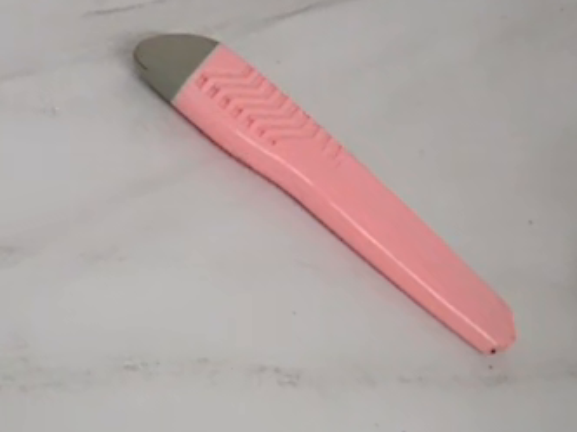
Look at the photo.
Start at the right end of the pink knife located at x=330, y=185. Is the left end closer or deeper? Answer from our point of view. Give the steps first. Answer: Ends: left x=149, y=30; right x=512, y=341
Axis, right to left (right, down, forward): x=-0.78, y=-0.62, z=-0.13
Result: closer
